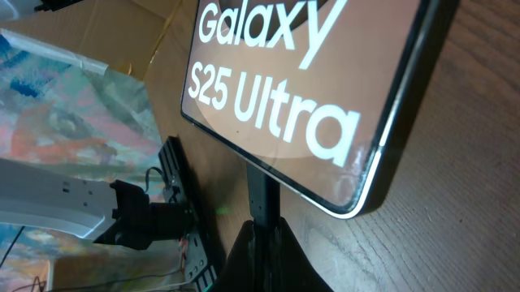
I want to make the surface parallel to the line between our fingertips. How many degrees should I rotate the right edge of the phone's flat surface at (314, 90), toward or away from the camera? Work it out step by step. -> Normal (right, down, forward): x=-0.72, y=-0.05, z=-0.69
Line between the fingertips: x=1.00, y=0.01, z=0.00
Result: Turn it away from the camera by 46°.
